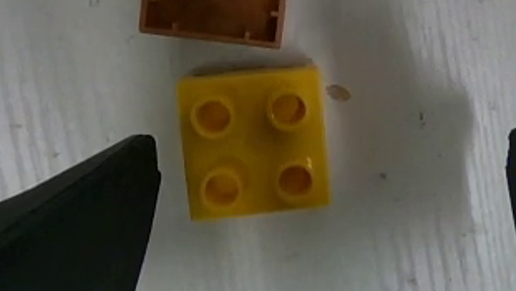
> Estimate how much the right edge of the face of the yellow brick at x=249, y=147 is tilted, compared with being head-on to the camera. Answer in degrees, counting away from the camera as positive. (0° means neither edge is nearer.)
0
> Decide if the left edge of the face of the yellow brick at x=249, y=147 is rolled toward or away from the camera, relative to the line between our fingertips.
Toward the camera.
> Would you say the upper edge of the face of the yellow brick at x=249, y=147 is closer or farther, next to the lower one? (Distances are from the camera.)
Closer.
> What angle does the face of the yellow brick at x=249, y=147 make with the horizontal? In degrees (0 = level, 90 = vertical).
4°.
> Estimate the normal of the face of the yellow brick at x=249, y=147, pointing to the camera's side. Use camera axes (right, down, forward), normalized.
[0.00, 0.16, -0.99]
